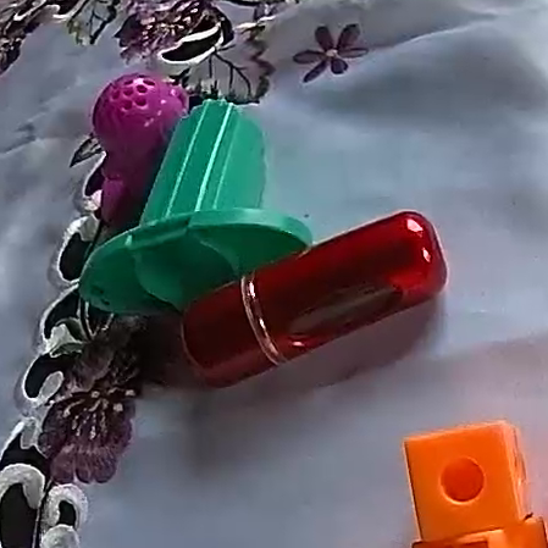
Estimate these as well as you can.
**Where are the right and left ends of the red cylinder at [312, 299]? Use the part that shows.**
[440, 246] and [187, 358]

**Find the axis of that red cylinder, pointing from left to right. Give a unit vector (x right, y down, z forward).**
(0.90, -0.39, -0.20)

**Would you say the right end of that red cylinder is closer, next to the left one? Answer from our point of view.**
Yes

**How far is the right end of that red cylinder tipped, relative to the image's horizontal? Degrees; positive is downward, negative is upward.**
-24

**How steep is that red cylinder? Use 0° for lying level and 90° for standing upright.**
1 deg

